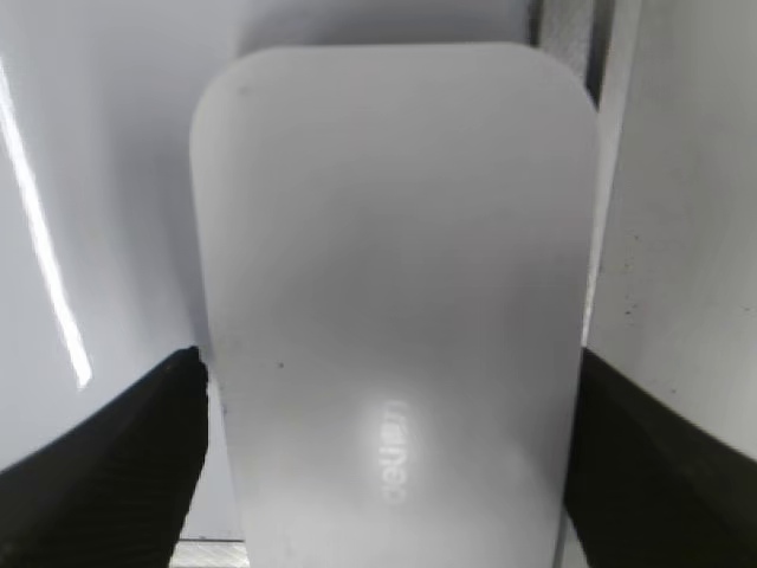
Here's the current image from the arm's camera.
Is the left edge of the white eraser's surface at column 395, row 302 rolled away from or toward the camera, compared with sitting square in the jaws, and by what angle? away by 3 deg
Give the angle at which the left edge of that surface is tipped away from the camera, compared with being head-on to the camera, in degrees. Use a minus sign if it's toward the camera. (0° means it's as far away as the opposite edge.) 0
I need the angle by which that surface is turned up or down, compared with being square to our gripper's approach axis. up by 4 deg
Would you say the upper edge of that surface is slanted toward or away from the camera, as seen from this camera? toward
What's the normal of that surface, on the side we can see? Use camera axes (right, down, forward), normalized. x=-0.02, y=0.38, z=-0.93
